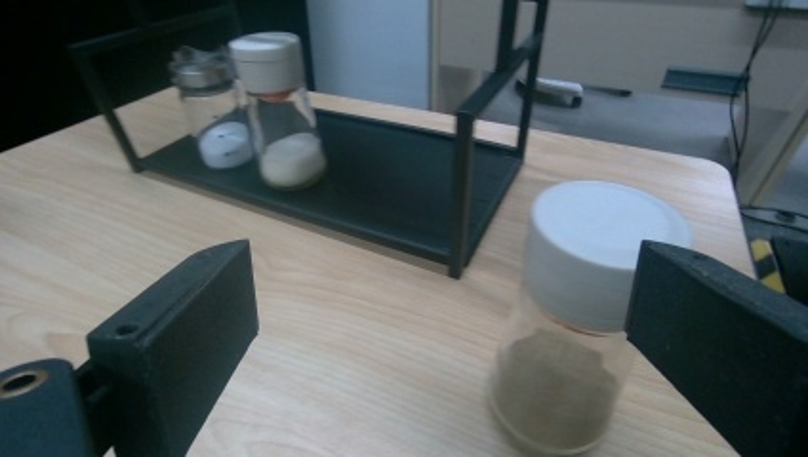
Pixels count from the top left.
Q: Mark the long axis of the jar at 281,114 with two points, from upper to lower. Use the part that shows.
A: 259,33 and 302,187
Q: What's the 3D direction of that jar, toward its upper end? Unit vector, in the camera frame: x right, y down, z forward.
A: x=-0.11, y=-0.81, z=-0.57
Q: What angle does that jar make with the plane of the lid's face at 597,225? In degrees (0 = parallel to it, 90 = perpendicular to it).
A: 83 degrees
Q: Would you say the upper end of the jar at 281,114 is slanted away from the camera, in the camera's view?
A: no
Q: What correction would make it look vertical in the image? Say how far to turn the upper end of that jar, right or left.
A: turn it right by 16 degrees
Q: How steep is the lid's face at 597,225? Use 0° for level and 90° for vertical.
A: 3 degrees
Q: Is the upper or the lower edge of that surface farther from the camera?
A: the upper edge
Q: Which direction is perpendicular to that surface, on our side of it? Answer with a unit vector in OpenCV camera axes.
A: x=-0.01, y=-0.77, z=-0.64
